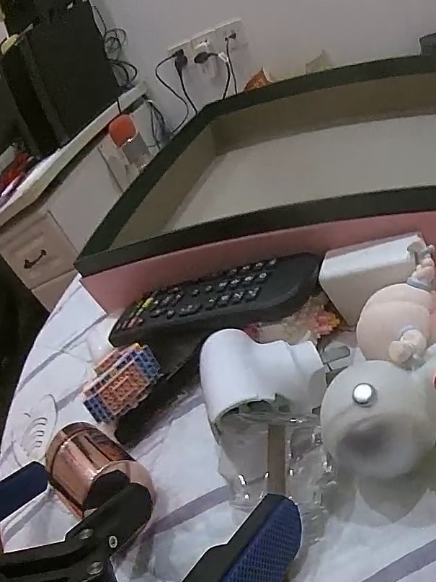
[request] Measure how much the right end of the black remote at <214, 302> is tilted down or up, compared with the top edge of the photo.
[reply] 13° up
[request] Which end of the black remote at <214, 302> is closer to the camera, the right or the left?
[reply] Right
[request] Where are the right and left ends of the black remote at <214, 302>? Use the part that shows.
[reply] <325, 280> and <106, 330>
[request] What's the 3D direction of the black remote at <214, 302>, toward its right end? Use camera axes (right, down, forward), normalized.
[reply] (0.77, -0.16, -0.62)
